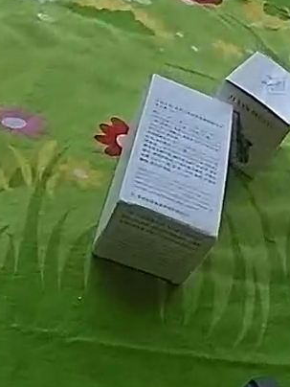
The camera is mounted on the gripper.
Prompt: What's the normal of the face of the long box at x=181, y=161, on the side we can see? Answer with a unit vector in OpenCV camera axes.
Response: [0.33, -0.60, -0.73]

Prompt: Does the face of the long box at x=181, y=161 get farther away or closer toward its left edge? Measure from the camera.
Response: Closer

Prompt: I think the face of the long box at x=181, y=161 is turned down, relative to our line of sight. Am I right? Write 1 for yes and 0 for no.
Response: 0

